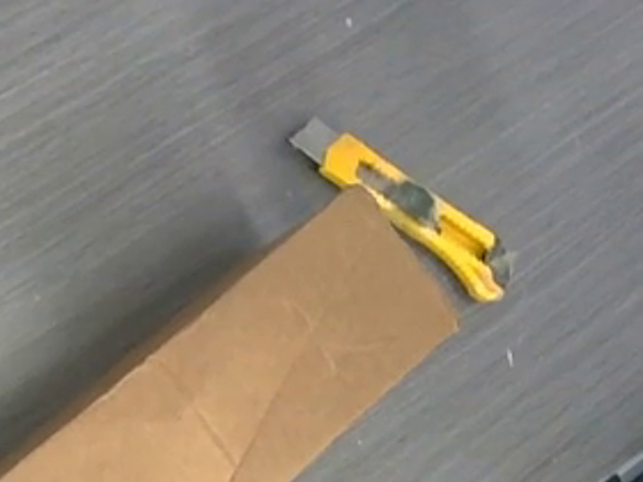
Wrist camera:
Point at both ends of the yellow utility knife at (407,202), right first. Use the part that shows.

(515,283) and (303,123)

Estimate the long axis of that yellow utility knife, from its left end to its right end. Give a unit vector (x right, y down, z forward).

[0.70, 0.54, 0.47]

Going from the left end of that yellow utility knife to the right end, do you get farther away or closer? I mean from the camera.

farther away

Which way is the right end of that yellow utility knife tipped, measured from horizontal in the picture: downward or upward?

down

